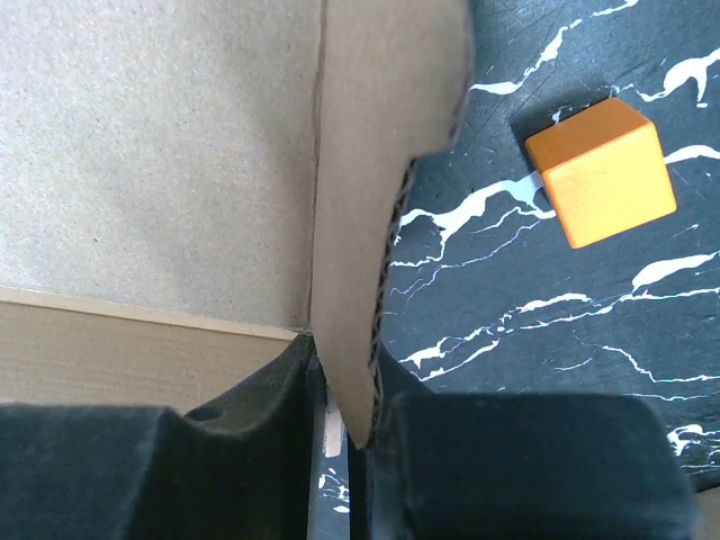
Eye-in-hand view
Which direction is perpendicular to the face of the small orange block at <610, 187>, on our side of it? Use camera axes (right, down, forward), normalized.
x=-0.14, y=0.57, z=-0.81
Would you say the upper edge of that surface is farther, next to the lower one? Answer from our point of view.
no
